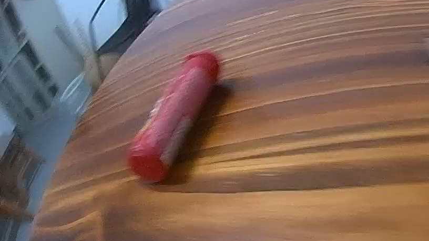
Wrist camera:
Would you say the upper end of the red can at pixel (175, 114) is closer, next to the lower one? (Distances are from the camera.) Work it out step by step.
Ends: upper (212, 52); lower (145, 179)
Axis, lower to upper (right, down, forward): [0.35, -0.75, 0.56]
Result: no

